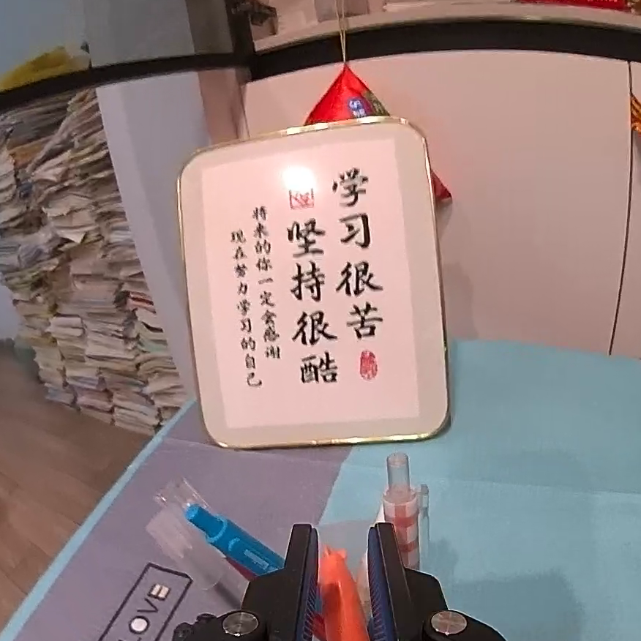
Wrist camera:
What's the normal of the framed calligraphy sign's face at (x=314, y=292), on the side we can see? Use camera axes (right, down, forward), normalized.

x=-0.17, y=0.03, z=-0.98

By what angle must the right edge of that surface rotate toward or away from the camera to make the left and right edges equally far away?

turn it 11° away from the camera

